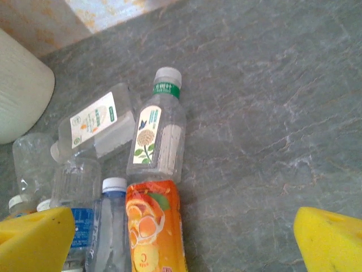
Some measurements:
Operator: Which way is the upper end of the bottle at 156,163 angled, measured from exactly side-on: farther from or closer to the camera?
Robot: farther from the camera
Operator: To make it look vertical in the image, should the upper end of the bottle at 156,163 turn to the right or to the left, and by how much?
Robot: turn it to the left by 7°
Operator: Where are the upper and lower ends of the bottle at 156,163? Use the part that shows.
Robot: 168,67 and 144,271
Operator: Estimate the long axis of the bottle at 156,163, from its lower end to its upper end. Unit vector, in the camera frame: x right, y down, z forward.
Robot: [0.06, -0.90, 0.44]
